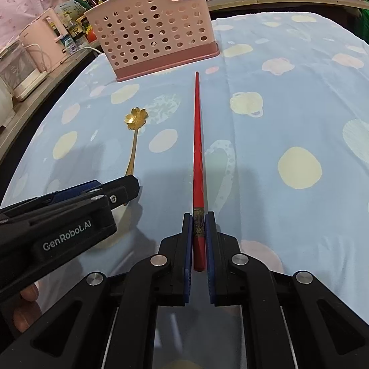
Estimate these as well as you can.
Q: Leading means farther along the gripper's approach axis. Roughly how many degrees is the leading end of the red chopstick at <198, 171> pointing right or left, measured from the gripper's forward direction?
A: 1° left
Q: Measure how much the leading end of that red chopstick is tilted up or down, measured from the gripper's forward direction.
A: 34° up
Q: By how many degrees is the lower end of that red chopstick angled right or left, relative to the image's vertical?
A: 1° right
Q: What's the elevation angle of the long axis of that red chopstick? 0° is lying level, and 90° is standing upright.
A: 5°
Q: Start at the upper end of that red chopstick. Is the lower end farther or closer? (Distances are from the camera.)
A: closer
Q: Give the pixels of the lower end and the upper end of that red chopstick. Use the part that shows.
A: <200, 271> and <196, 72>
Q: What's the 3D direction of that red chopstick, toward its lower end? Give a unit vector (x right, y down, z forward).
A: [-0.03, 0.80, -0.60]
